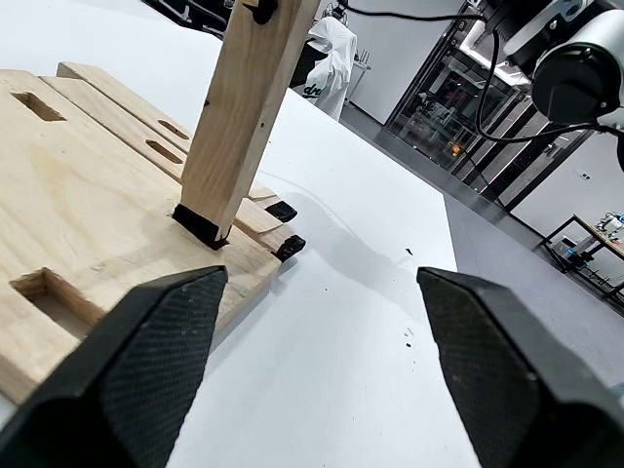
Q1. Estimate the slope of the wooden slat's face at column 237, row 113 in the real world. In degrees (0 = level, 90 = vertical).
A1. 76 deg

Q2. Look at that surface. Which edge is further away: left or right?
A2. Left

